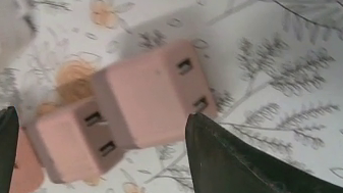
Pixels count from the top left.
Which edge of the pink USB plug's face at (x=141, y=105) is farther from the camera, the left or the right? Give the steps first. Normal (right, down, forward): x=-0.44, y=0.37, z=-0.82
Result: left
